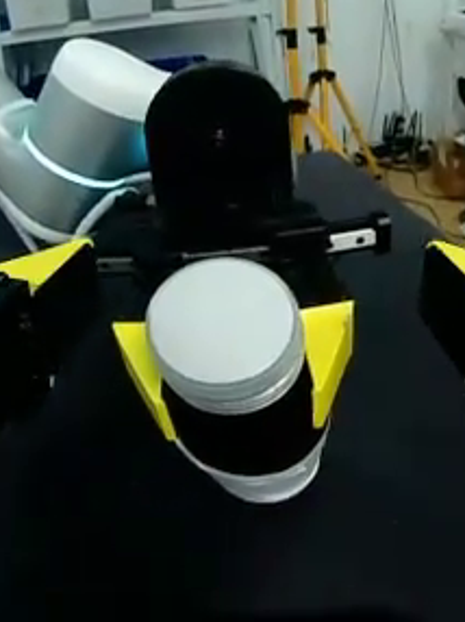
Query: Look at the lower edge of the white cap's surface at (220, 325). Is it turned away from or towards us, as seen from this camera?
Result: Towards
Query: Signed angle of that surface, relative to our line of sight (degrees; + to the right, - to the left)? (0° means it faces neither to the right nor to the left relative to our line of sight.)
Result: -8
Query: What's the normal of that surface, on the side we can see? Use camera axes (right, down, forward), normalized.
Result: x=-0.11, y=-0.34, z=-0.94
